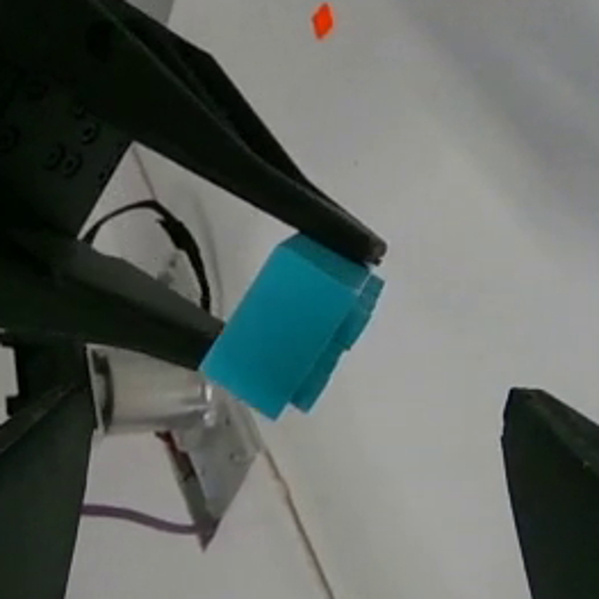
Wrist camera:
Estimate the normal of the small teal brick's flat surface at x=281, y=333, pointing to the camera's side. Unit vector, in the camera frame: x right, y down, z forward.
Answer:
x=-0.14, y=0.14, z=-0.98
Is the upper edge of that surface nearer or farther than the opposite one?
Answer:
Nearer.
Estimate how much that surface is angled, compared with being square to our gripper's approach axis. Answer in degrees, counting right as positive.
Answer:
-11
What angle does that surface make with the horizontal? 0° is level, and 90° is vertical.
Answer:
50°.
